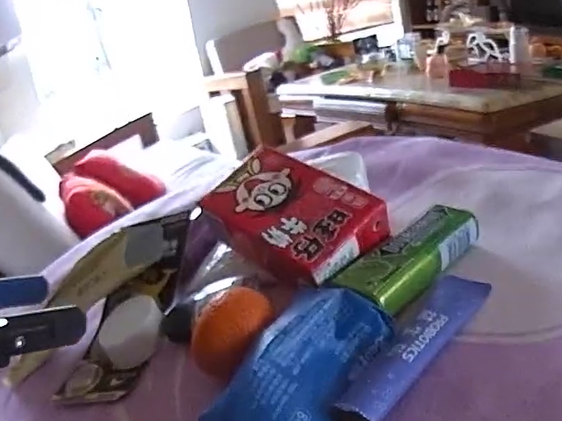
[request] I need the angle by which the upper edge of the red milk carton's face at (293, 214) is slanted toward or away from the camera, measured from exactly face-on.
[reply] away by 44°
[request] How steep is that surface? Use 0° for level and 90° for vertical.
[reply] 23°
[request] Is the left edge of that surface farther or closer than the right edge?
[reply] farther
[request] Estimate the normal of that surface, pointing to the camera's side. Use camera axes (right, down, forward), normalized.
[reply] (-0.23, -0.68, -0.70)
